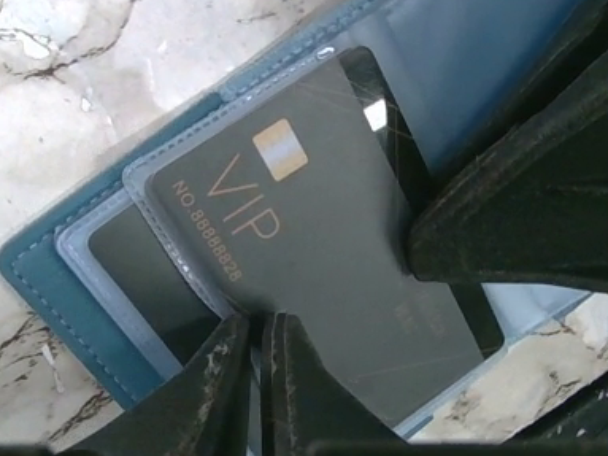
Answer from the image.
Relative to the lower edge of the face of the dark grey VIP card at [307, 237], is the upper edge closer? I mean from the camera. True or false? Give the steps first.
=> Normal (right, down, forward): [0.34, 0.23, -0.91]
Result: true
